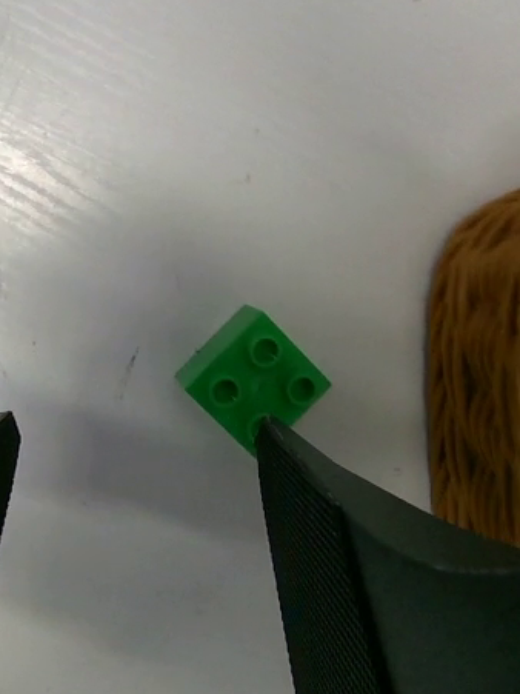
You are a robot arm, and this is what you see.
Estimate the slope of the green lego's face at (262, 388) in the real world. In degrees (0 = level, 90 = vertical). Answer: 1°
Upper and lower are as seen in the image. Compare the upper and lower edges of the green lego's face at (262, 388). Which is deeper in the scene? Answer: Lower
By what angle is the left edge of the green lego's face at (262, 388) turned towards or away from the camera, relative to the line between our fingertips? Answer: 6° towards
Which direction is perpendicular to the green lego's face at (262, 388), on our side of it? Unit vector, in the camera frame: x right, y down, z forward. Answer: x=0.26, y=0.15, z=-0.95
